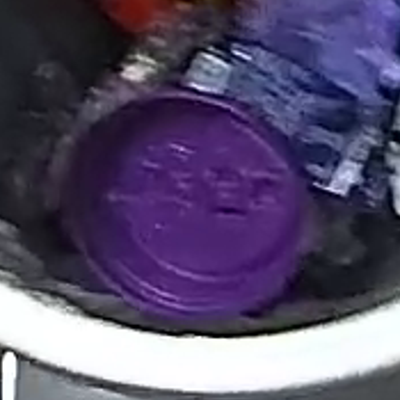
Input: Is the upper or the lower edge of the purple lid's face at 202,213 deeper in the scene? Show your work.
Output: Normal (right, down, forward): [-0.34, 0.18, -0.92]
Result: lower
